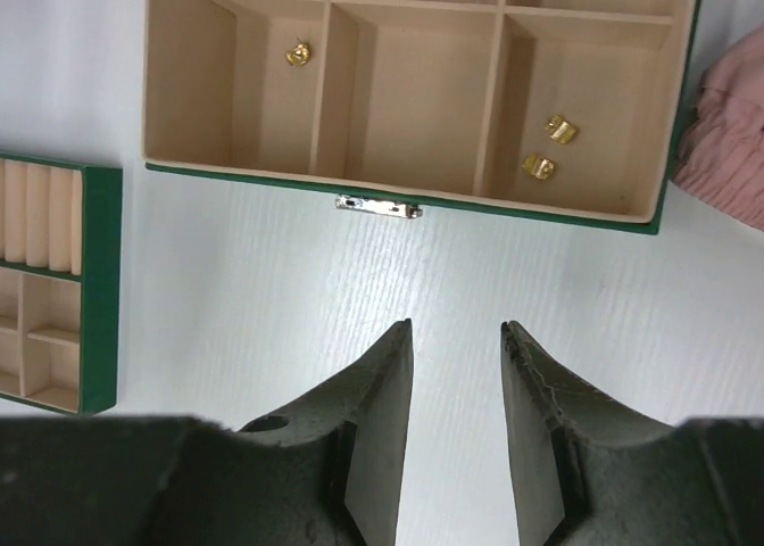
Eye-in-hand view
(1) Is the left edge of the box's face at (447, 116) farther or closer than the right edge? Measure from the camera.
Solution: farther
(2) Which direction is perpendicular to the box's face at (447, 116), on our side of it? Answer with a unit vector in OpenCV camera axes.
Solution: (-0.36, 0.11, -0.93)
